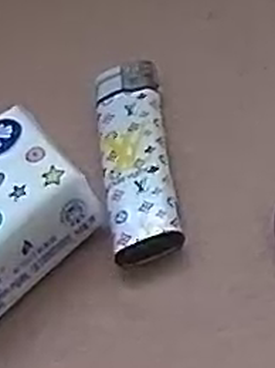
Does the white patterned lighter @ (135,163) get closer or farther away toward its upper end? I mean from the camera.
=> Farther away
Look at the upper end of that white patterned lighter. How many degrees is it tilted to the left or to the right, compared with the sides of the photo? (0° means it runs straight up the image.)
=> To the left by 7 deg
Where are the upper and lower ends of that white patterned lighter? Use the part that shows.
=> (125,63) and (149,262)
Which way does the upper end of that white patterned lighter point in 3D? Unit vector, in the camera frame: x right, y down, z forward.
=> [-0.11, -0.71, 0.69]
